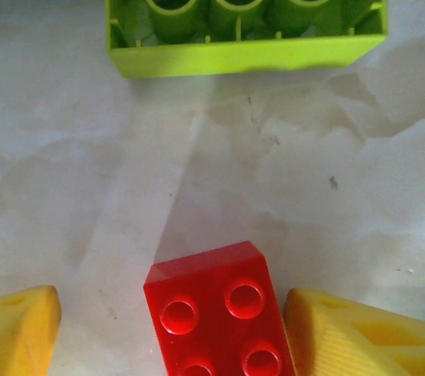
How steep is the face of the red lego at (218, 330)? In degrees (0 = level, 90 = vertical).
2°.
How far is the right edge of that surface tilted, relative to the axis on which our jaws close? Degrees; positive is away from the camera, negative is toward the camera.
-4
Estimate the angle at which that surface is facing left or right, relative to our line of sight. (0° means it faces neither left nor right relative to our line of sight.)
5° right.
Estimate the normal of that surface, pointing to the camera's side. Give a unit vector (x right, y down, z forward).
(0.07, -0.01, -1.00)
